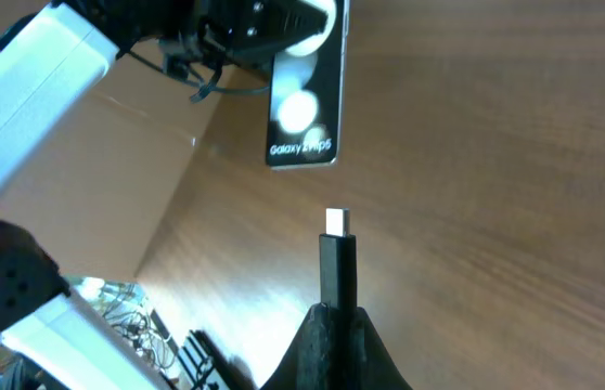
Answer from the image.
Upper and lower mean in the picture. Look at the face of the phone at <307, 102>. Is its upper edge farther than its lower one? yes
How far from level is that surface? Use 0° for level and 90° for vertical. 17°
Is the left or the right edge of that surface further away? left
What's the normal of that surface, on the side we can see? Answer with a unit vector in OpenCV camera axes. x=-0.55, y=-0.11, z=-0.83
